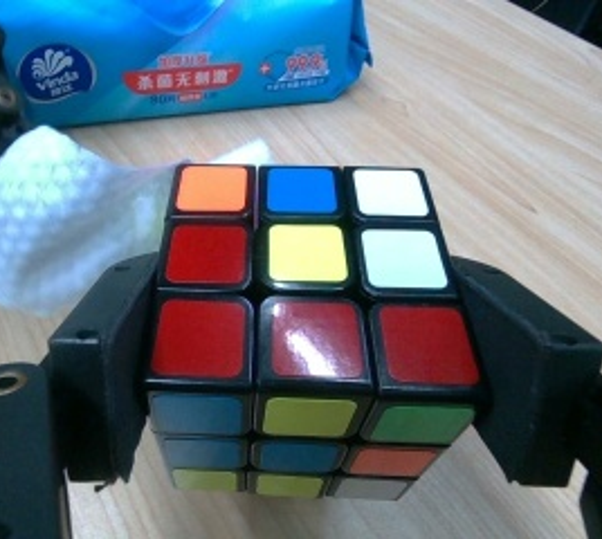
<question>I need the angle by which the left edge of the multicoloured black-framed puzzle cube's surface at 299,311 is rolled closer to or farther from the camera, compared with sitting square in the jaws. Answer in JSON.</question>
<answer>{"direction": "closer", "degrees": 1}</answer>
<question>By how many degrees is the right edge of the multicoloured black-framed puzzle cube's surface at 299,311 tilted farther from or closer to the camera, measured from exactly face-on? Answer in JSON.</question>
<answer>{"direction": "farther", "degrees": 8}</answer>
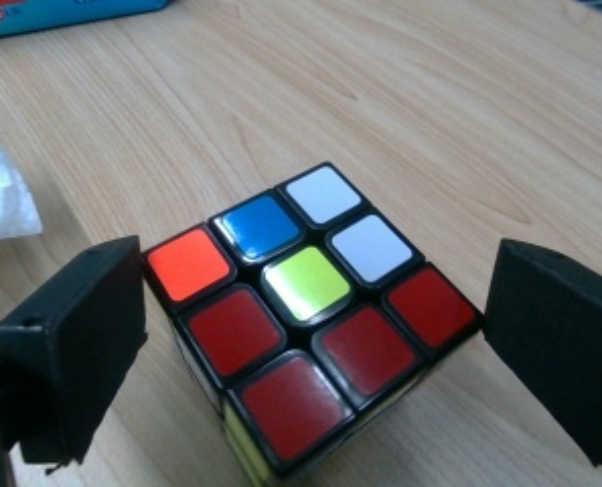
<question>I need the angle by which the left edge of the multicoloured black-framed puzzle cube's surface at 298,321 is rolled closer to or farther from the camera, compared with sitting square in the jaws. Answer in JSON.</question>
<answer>{"direction": "closer", "degrees": 2}</answer>
